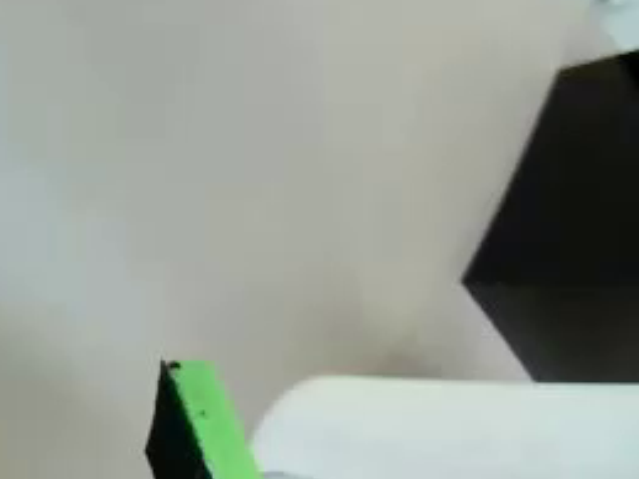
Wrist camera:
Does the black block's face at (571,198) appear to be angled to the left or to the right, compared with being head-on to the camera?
left

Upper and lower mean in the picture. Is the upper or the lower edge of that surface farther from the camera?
upper

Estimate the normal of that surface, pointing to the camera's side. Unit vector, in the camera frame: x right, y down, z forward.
x=-0.61, y=-0.64, z=-0.46

